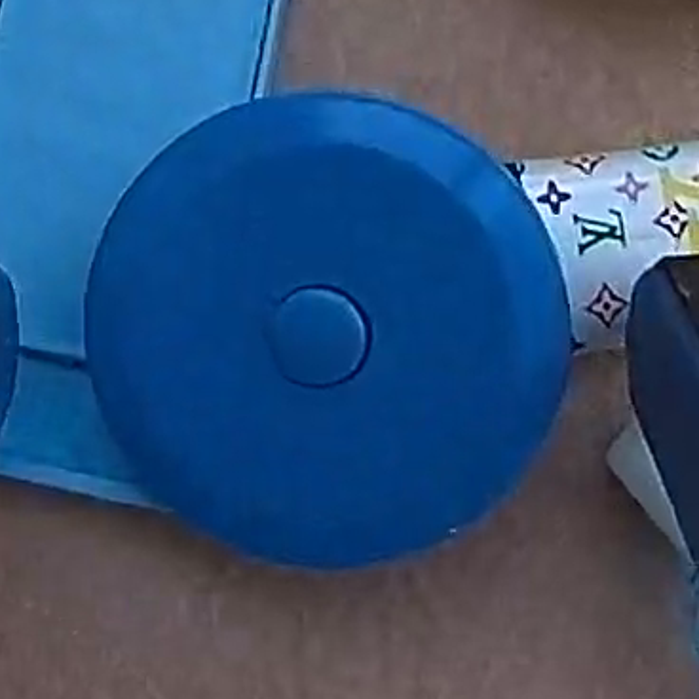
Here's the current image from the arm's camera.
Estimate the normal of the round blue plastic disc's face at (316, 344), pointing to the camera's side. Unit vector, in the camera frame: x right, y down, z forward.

(-0.06, 0.16, -0.99)

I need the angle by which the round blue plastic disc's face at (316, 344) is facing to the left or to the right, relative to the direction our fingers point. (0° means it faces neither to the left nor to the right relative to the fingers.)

6 degrees to the left.

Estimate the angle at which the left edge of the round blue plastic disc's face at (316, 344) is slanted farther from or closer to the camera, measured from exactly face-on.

5 degrees farther from the camera.

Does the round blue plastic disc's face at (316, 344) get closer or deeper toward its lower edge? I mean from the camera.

Deeper.

